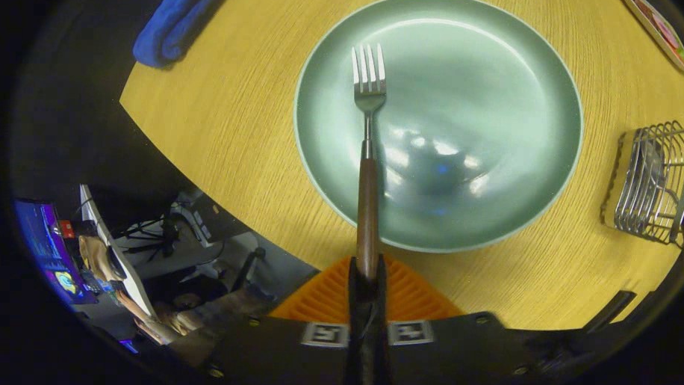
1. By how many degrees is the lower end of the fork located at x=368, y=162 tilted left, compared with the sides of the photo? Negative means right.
1
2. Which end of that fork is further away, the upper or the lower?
upper
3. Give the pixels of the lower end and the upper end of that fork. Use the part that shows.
x=367, y=280 and x=369, y=43
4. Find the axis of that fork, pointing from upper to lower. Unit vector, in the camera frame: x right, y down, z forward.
x=-0.04, y=0.98, z=-0.19
